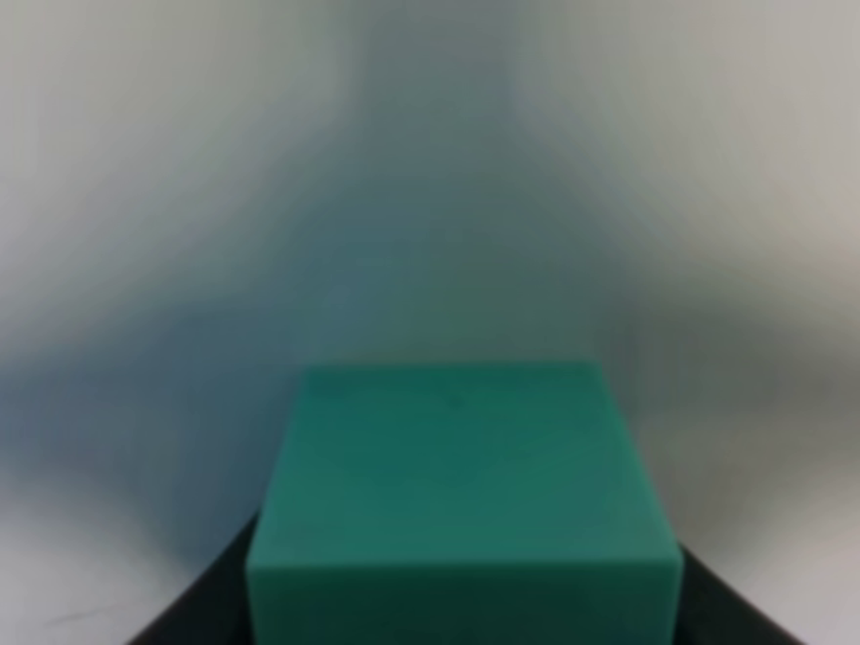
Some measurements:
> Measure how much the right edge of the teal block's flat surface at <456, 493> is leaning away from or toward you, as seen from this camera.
2 degrees away from me.
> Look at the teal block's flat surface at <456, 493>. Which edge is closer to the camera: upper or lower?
The lower edge.
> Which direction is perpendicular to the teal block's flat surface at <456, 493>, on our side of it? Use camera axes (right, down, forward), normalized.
[0.00, -0.87, -0.49]
